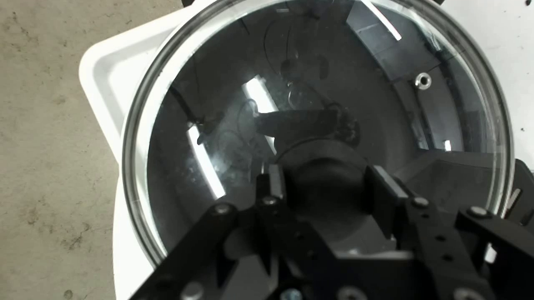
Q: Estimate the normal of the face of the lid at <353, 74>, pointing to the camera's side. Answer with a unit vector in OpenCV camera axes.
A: x=0.02, y=0.10, z=-0.99
